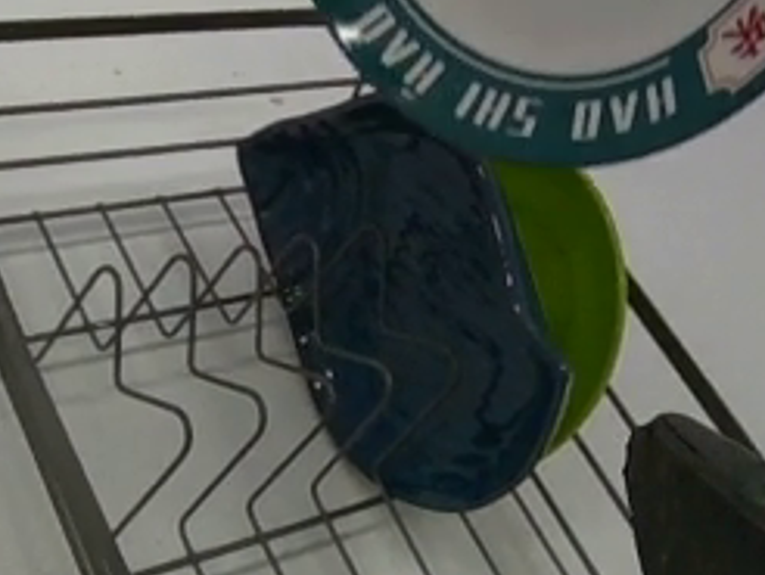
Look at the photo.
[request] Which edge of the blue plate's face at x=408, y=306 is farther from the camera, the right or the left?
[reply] the left edge
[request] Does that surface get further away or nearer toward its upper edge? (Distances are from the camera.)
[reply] nearer
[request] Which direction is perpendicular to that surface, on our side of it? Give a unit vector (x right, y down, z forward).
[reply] [-0.78, 0.14, -0.61]
